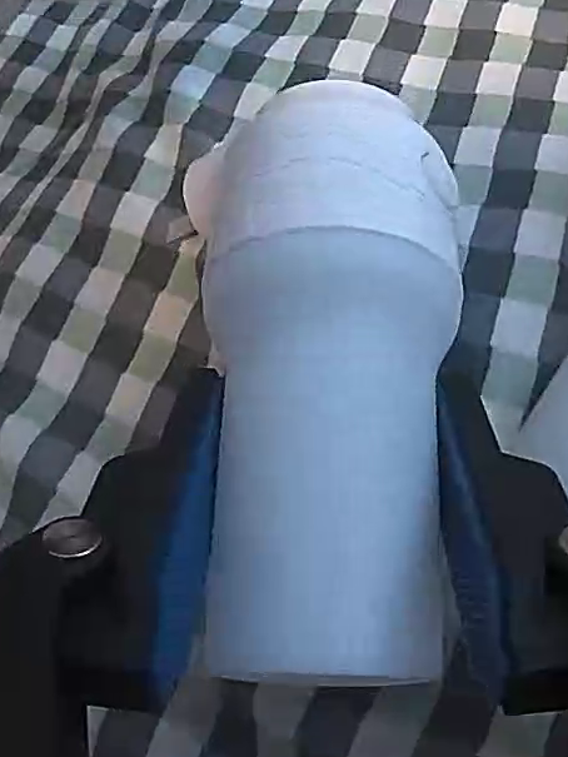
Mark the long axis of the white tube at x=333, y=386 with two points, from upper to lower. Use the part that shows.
x=348, y=83 and x=317, y=684
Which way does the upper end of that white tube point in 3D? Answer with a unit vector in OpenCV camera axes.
x=0.08, y=-0.93, z=0.35
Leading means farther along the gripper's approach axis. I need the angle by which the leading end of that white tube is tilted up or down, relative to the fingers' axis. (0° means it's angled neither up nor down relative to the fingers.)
41 deg up
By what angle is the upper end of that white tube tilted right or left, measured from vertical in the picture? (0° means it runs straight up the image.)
3 deg right
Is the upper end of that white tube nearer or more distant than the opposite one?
More distant
